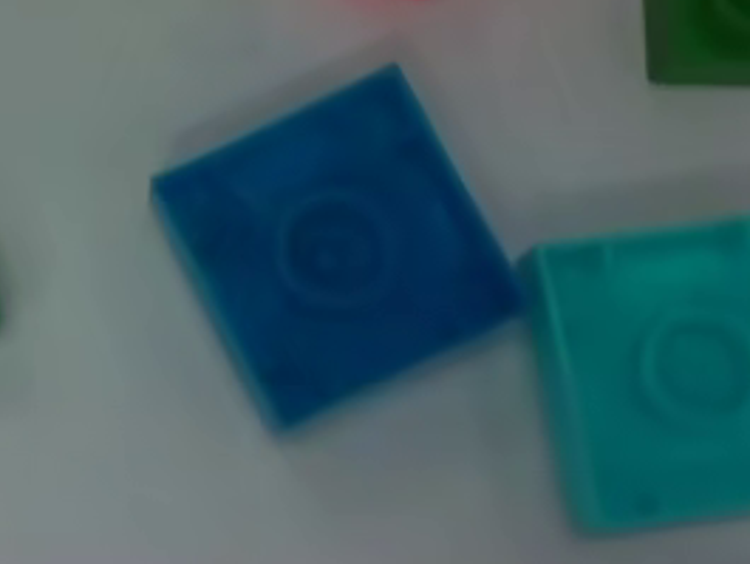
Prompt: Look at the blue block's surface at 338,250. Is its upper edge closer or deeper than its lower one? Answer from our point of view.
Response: deeper

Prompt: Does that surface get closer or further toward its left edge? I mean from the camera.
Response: closer

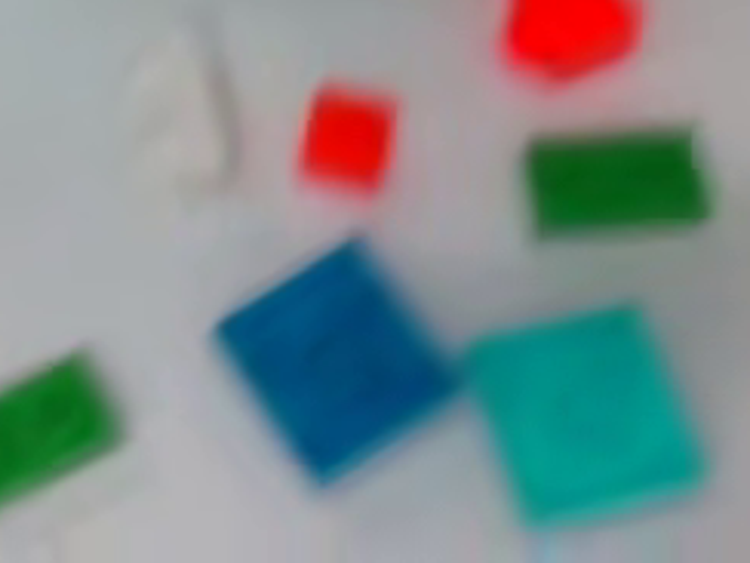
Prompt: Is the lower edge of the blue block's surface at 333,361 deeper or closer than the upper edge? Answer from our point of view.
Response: closer

